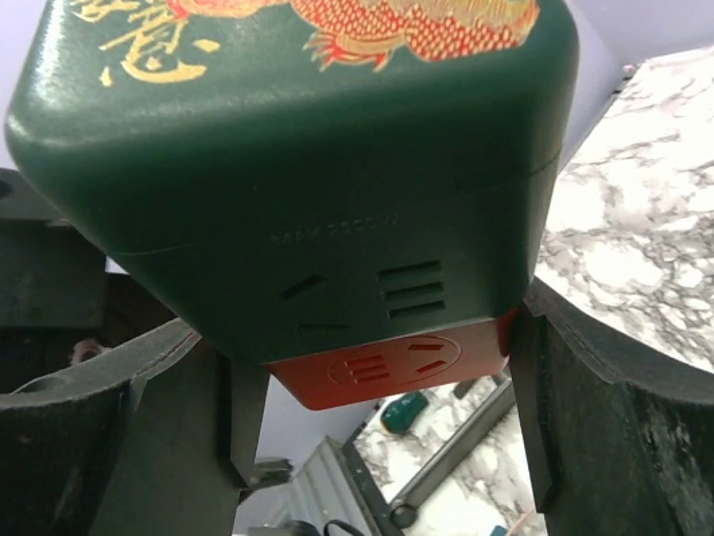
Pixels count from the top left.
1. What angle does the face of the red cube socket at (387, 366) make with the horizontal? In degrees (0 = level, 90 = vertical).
65 degrees
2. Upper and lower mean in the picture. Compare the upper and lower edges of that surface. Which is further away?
The lower edge
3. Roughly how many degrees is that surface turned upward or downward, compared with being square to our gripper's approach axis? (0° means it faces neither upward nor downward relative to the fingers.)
6 degrees downward
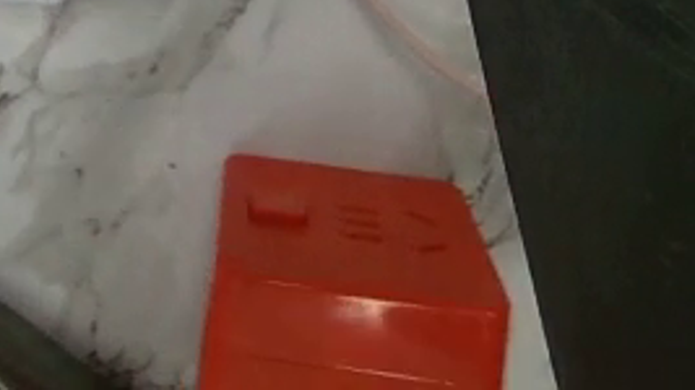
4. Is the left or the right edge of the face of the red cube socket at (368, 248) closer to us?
The left edge
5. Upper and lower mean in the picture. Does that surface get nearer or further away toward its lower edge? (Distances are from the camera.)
Nearer
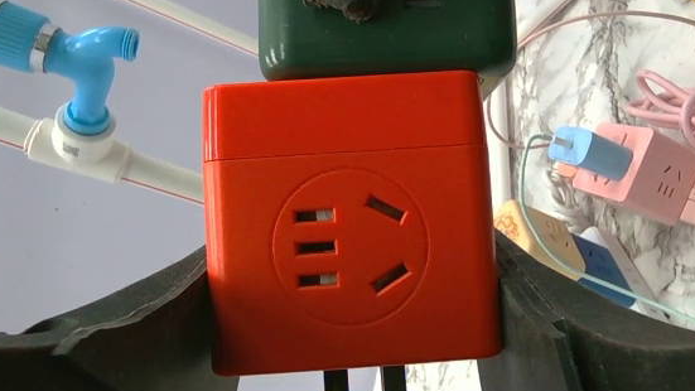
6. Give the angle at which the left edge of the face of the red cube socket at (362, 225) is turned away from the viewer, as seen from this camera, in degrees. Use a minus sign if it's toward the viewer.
1
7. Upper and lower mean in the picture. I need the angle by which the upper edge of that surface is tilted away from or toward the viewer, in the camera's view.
3 degrees toward the viewer
